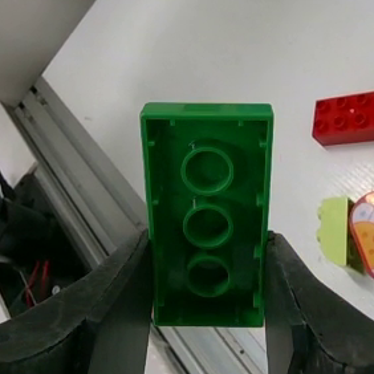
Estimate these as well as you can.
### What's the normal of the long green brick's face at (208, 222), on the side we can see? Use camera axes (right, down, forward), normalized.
x=-0.05, y=0.41, z=-0.91

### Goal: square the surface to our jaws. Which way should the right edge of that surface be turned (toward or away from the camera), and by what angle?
turn it 2 deg toward the camera

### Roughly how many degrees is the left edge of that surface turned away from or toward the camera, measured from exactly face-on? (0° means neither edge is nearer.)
1 deg away from the camera

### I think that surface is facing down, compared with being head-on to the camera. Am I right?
yes

